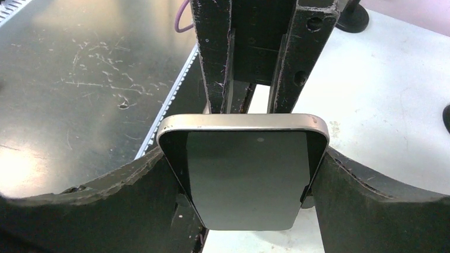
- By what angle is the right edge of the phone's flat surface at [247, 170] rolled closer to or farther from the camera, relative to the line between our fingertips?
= 0 degrees
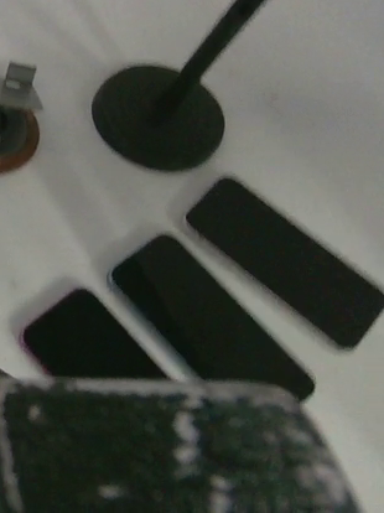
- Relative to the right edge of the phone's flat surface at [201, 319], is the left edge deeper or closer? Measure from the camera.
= closer
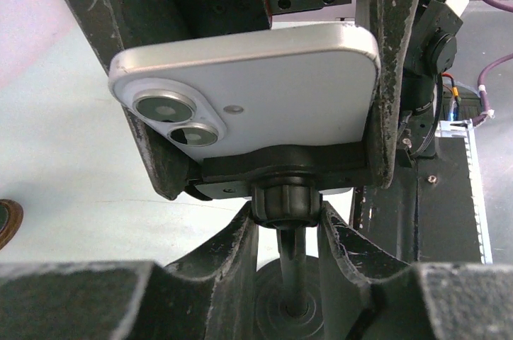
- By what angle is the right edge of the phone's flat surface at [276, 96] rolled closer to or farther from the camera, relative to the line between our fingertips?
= 3 degrees farther from the camera
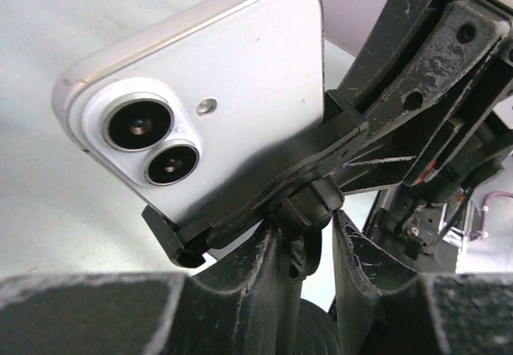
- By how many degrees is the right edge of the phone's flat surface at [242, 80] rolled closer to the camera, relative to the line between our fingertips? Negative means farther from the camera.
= -38
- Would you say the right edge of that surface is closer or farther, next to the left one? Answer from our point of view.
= farther
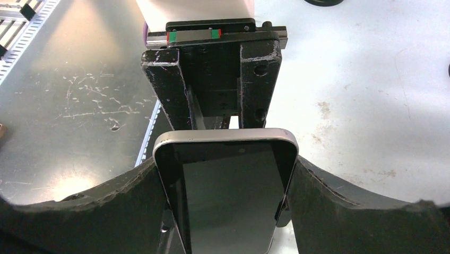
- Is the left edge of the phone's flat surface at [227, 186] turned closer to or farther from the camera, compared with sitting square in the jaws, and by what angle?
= 2 degrees closer to the camera
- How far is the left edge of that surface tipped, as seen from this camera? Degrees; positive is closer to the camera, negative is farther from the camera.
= 4
